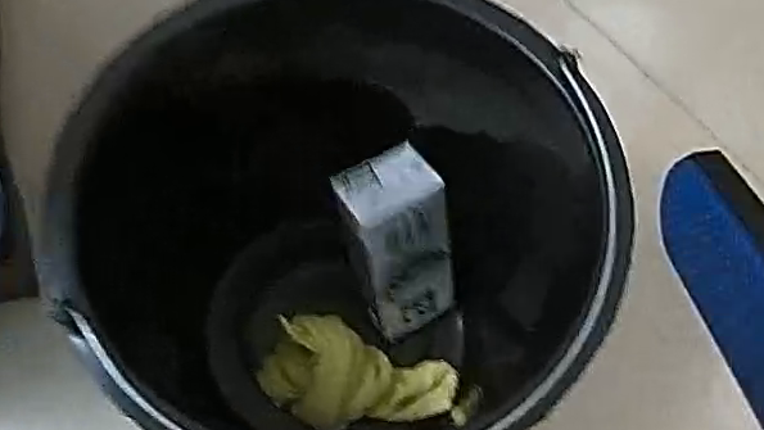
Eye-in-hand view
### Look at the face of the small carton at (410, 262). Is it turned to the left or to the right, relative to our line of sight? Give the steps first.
Normal (right, down, forward): x=0.47, y=0.64, z=-0.60
Result: To the right.

